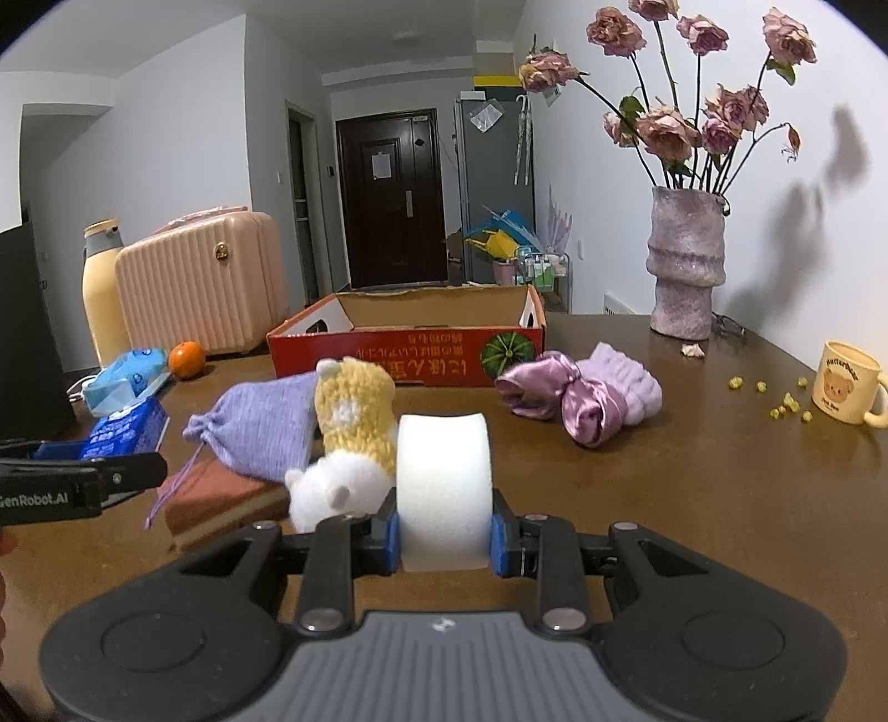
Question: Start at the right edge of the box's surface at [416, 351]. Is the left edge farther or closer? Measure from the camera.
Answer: Farther

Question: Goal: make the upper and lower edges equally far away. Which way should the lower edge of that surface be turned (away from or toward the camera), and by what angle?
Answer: Turn it toward the camera by 23 deg

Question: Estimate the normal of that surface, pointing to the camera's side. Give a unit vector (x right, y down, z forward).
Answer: [-0.13, 0.41, -0.90]

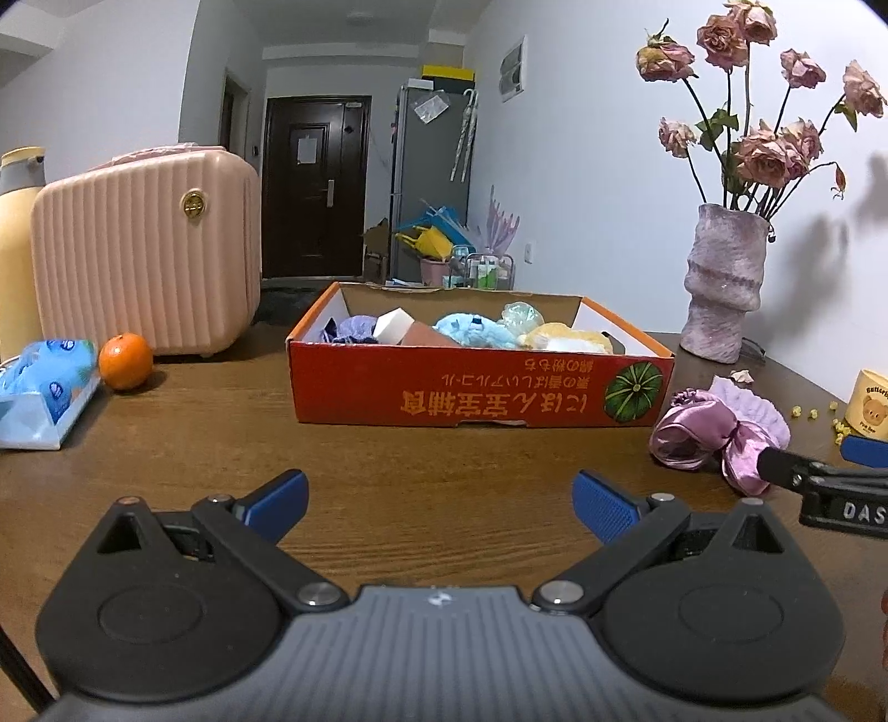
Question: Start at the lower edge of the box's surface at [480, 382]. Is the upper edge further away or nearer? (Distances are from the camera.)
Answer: Nearer

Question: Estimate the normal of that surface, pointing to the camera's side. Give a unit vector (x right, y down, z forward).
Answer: [0.08, 0.42, -0.91]

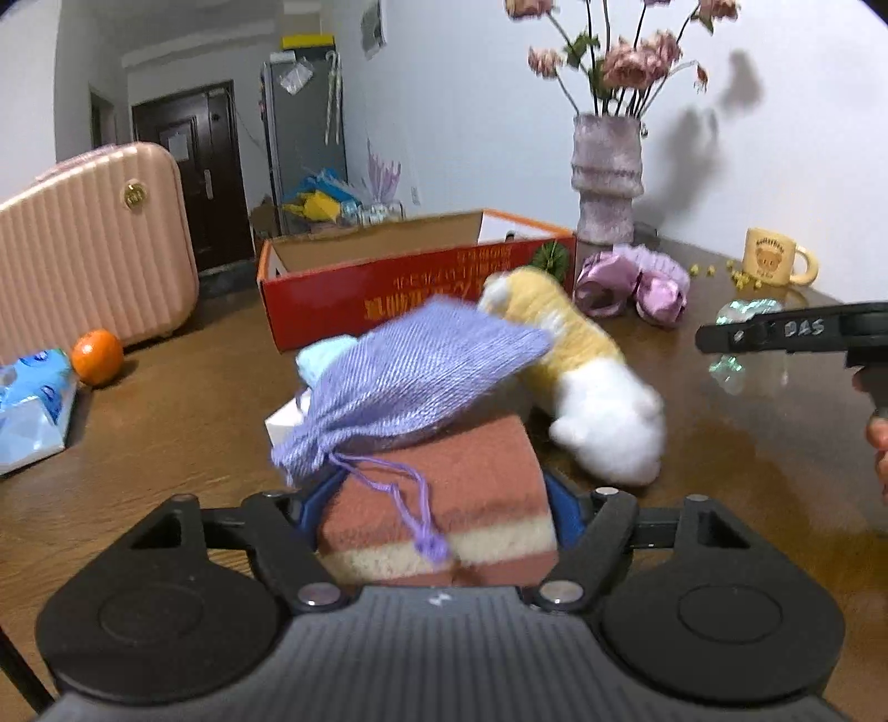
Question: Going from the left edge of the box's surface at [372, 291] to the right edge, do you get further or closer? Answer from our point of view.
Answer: Further

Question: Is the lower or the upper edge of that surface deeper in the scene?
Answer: Lower

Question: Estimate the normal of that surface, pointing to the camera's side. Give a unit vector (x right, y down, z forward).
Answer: [0.37, 0.46, -0.81]

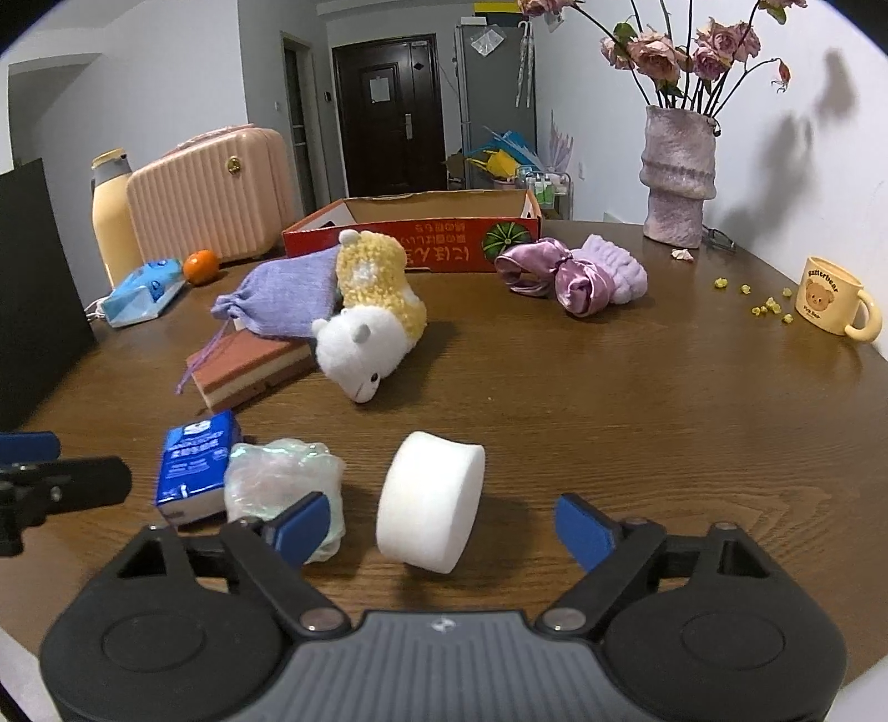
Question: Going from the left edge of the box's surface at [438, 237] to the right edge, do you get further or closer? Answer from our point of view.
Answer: Closer

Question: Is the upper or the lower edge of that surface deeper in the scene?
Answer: Lower

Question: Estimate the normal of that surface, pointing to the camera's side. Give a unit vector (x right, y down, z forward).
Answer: [-0.13, 0.57, -0.81]

